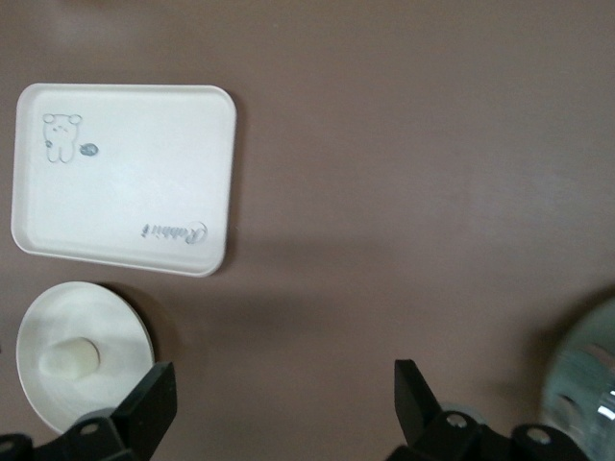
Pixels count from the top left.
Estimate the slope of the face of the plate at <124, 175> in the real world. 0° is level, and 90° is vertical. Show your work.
Normal (right, down, forward): [-0.22, 0.03, -0.97]
Up: [-0.22, 0.03, -0.98]
Result: 0 deg
